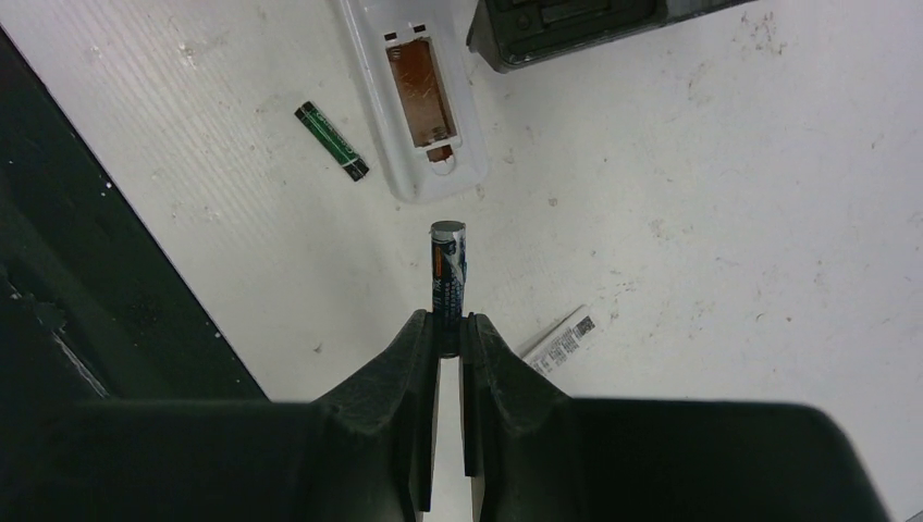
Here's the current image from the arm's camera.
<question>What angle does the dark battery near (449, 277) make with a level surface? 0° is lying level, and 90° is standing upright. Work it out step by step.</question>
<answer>Ends: upper (450, 221); lower (447, 333)
Axis, lower to upper (right, down, forward): x=0.03, y=-0.93, z=-0.38
Up: x=0.26, y=0.29, z=-0.92
Result: 5°</answer>
